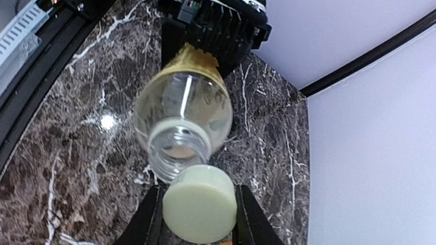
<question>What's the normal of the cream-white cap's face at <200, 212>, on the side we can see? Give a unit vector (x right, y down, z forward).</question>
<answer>[0.00, 0.19, -0.98]</answer>
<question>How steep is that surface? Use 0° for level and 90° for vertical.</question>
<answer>51°</answer>
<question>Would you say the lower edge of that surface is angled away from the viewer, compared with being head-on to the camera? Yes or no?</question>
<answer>yes</answer>
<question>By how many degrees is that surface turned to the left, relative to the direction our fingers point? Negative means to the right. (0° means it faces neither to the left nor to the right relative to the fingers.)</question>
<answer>4</answer>
